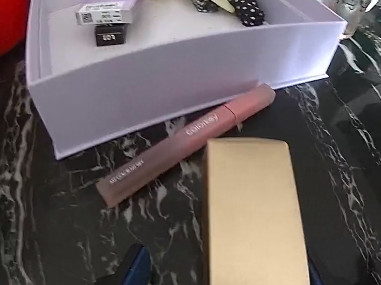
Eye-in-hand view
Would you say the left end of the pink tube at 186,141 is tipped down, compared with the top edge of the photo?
yes
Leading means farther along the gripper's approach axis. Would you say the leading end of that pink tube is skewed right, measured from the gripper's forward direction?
yes
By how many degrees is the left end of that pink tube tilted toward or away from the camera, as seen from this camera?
26° toward
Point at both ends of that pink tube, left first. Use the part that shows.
102,198 and 272,88
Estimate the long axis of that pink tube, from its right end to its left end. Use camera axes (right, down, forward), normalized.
x=-0.77, y=0.50, z=-0.40
